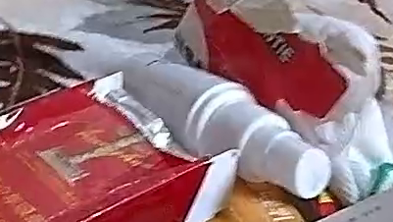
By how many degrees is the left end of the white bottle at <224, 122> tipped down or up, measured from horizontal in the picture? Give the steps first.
Ends: left <119, 63>; right <326, 187>
Result: Up by 31 degrees

